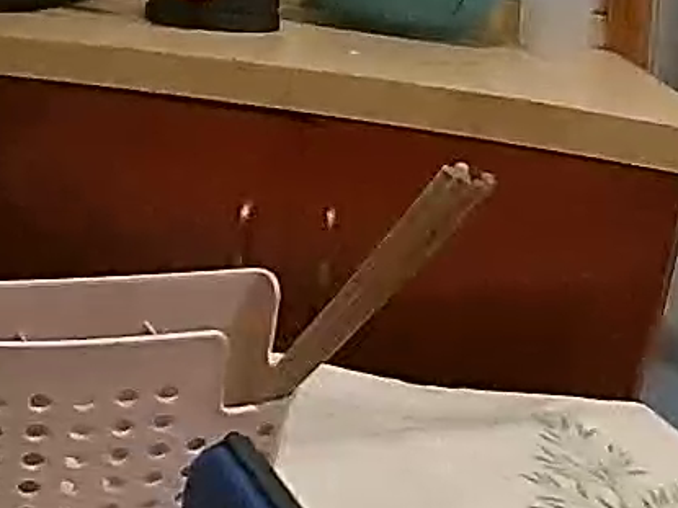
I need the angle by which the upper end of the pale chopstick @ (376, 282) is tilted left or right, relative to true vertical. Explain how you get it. Ends: upper (480, 163); lower (265, 395)
Axis, lower to upper (right, down, forward): [0.59, -0.63, -0.50]
Up: [0.16, -0.94, -0.31]
Result: 30 degrees right
